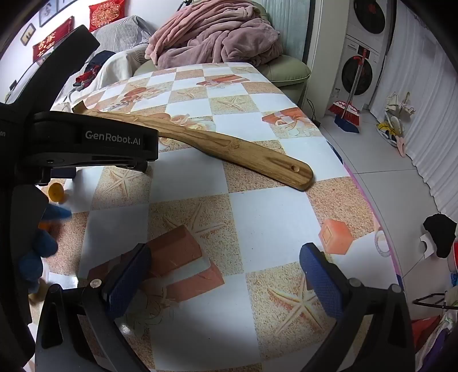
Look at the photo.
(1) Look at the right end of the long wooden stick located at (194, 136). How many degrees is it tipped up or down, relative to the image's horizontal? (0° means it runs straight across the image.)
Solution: down by 17 degrees
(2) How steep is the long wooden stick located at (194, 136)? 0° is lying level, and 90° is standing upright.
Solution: 0 degrees
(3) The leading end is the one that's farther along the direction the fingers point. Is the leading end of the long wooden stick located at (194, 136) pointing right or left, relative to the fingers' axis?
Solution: left
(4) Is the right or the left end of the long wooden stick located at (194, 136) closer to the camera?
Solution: the right end
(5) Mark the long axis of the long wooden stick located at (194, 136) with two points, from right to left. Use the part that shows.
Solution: (312, 181) and (73, 108)
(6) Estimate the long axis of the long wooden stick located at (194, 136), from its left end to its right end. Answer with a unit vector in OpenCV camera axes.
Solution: x=0.88, y=0.38, z=-0.29
